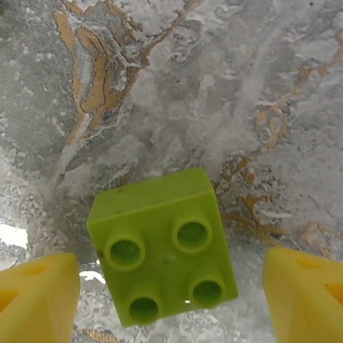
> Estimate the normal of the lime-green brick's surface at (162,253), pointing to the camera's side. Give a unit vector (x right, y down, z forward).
[0.06, 0.28, -0.96]
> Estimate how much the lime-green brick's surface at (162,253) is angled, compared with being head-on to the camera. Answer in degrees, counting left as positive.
-2
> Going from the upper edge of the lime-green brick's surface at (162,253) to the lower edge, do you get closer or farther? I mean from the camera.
farther
